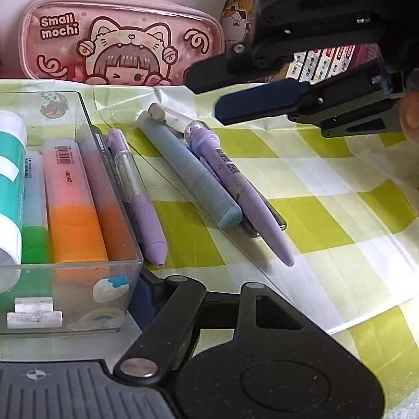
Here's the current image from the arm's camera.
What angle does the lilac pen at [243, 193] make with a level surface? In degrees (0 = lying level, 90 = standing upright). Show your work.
Ends: upper [188, 125]; lower [292, 265]
Axis, lower to upper (right, down, forward): x=-0.40, y=-0.62, z=0.67
Up: x=0.27, y=-0.78, z=-0.56
Result: 0°

